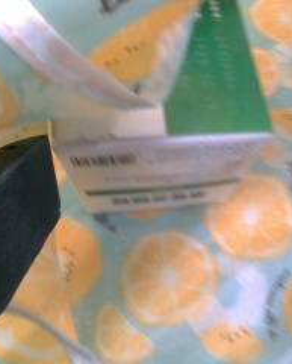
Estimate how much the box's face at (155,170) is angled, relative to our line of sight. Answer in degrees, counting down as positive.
65
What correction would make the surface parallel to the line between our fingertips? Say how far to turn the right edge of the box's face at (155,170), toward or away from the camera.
Turn it toward the camera by 7°
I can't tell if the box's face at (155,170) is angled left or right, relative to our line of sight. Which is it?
Right
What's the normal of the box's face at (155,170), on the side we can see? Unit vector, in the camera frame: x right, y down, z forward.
x=0.08, y=0.92, z=-0.39
